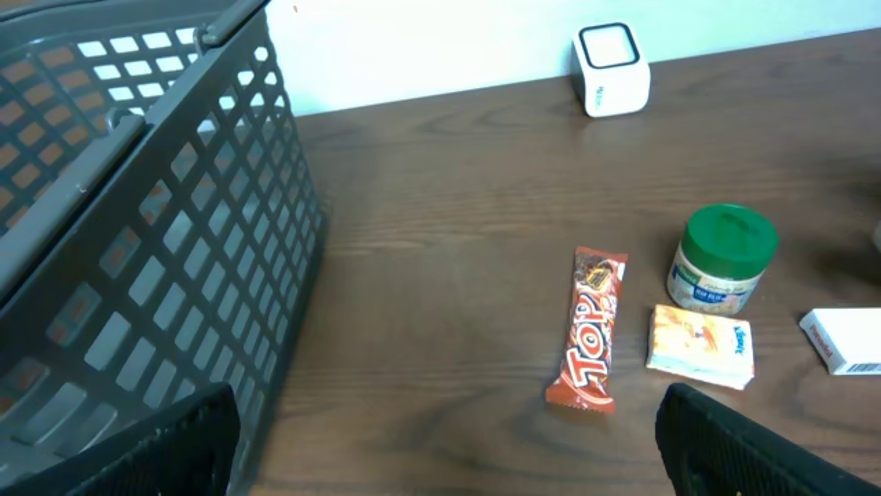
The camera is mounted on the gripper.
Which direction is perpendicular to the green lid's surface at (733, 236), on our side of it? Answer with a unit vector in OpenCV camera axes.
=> x=-0.19, y=-0.63, z=-0.75
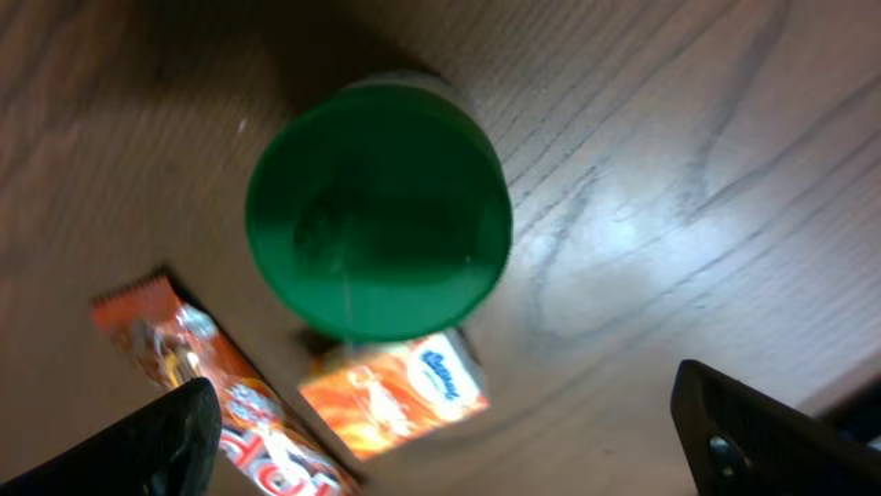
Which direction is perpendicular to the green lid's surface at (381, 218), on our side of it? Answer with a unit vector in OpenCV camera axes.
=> x=0.00, y=0.36, z=-0.93
